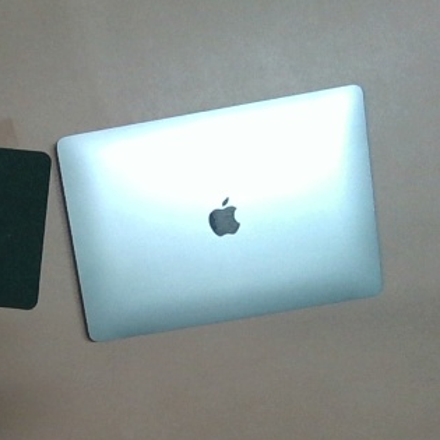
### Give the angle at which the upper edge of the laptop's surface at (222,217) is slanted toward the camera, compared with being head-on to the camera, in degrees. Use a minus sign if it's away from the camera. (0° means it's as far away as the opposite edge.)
1

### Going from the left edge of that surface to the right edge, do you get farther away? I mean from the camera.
Yes

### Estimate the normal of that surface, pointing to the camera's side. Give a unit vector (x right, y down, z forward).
x=0.28, y=0.01, z=-0.96

